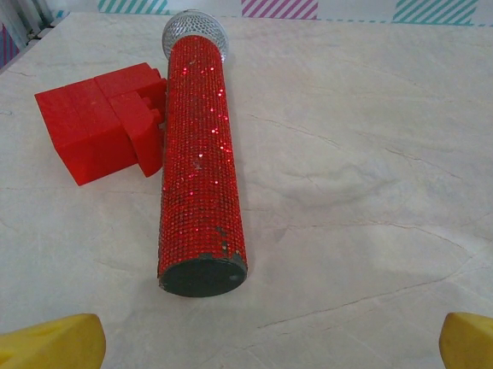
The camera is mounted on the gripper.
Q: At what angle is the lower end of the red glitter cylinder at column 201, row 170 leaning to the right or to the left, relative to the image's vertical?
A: to the right by 3°
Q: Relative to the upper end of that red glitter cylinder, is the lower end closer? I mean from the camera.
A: yes
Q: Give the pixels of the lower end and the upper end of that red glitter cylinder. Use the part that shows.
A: column 208, row 296 and column 194, row 35
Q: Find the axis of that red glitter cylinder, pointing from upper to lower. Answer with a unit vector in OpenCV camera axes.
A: [0.12, 0.74, -0.66]
